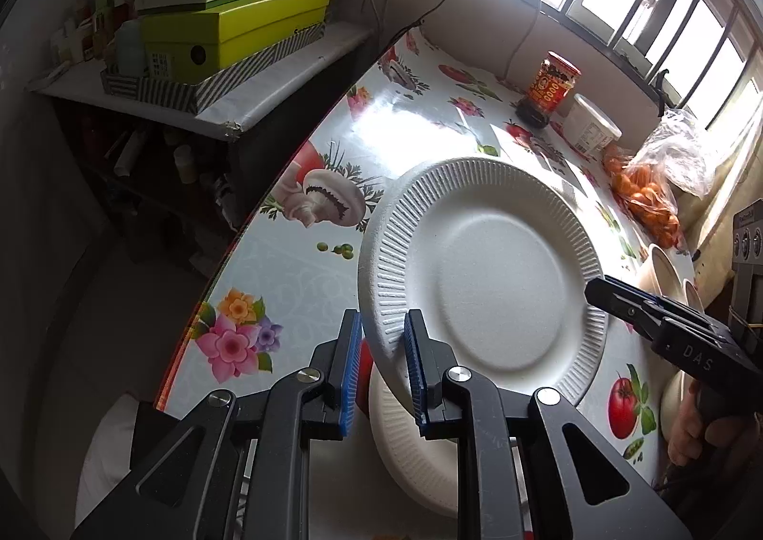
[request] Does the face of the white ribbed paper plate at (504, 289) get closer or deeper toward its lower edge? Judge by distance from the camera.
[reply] Closer.
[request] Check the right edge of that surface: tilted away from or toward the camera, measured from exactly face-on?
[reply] Away.
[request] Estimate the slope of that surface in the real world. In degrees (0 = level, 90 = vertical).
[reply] 8 deg.
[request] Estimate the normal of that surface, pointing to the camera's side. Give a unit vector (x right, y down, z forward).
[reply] [0.27, -0.32, -0.91]
